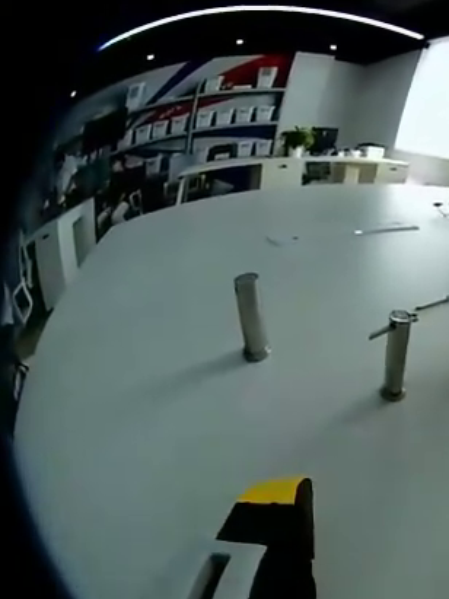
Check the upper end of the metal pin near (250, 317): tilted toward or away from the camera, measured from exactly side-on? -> Toward
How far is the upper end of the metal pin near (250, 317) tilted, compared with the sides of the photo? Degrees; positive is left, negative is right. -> 10
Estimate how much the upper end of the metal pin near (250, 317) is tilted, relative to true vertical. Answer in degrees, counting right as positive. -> -1
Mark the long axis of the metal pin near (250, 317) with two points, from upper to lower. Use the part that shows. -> (244, 273) and (259, 360)
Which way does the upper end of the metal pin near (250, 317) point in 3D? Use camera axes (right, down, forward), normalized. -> x=-0.20, y=-0.88, z=-0.43
